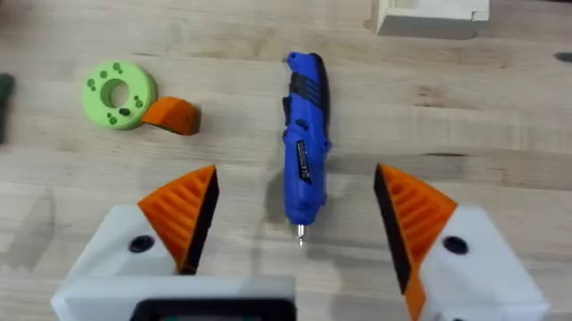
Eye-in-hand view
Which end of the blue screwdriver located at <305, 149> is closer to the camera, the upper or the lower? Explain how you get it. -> Ends: lower <302, 245>; upper <308, 52>
Axis, upper to lower (right, down, forward): x=-0.03, y=0.99, z=-0.11
Result: lower
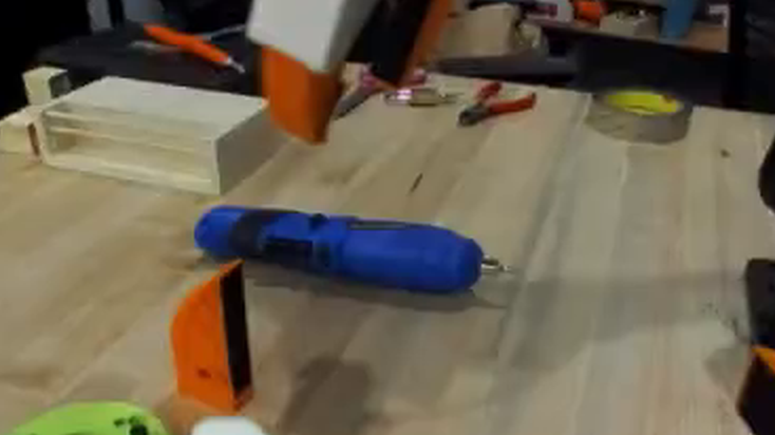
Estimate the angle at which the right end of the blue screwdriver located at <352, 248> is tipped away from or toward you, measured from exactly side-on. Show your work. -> Ends: right <505, 270>; left <195, 226>
Axis, left to right (right, down, forward): x=0.95, y=0.12, z=-0.28
Result: toward by 19°
